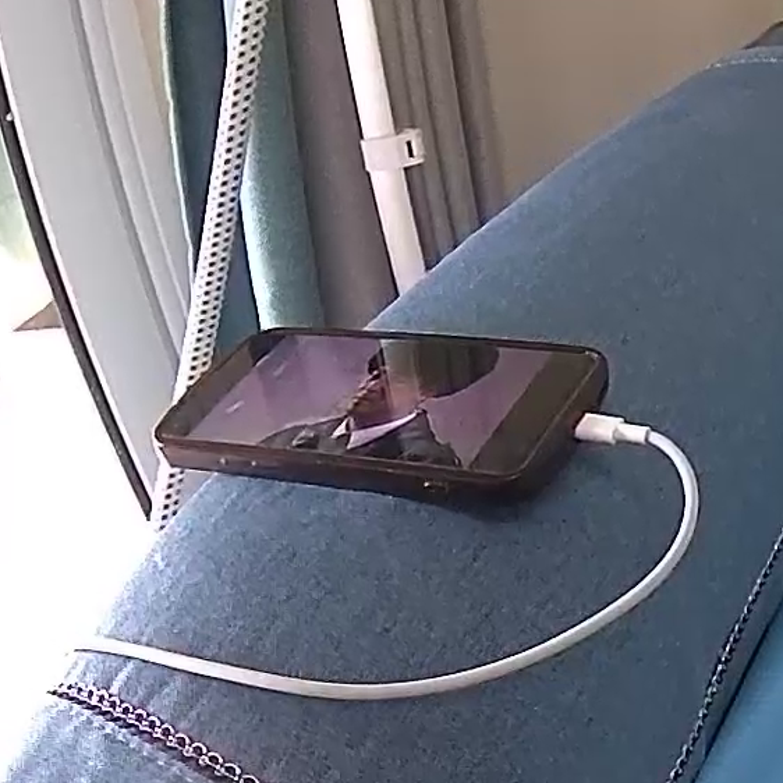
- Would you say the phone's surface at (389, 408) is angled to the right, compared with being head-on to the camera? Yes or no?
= no
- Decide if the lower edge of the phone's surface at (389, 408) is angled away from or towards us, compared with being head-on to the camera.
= towards
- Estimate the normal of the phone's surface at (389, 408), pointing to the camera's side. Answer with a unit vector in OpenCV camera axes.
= [-0.24, -0.82, -0.52]
